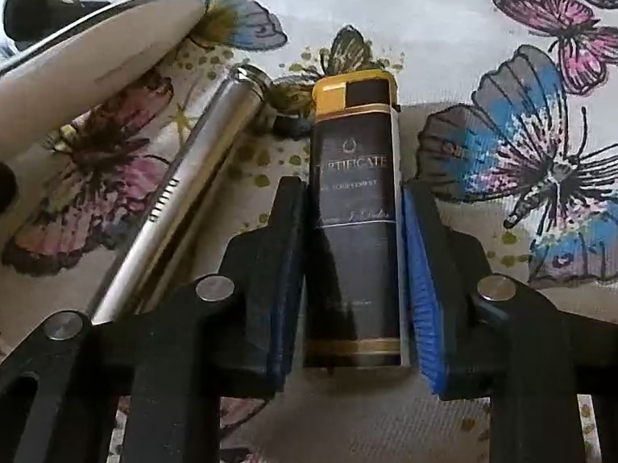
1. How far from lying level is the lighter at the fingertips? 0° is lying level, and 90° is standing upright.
5 deg
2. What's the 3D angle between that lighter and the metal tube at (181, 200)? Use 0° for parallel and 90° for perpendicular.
20 deg
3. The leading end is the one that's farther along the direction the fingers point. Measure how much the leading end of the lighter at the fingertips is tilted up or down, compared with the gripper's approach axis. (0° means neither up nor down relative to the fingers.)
up by 37 deg
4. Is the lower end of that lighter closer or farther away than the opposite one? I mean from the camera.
closer
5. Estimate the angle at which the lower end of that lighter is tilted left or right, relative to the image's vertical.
right by 1 deg
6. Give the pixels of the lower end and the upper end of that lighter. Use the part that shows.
(355, 369) and (351, 70)
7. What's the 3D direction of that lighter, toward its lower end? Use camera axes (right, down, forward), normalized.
(-0.03, 0.94, -0.33)
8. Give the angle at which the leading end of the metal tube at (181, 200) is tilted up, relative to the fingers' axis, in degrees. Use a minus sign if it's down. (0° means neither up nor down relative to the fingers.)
33
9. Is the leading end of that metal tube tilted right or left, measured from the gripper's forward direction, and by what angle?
right by 22 deg
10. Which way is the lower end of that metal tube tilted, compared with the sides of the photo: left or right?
left
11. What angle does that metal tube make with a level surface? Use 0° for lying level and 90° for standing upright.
1 deg
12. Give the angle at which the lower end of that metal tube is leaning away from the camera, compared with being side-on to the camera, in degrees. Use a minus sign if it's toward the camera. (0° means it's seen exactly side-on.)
-19
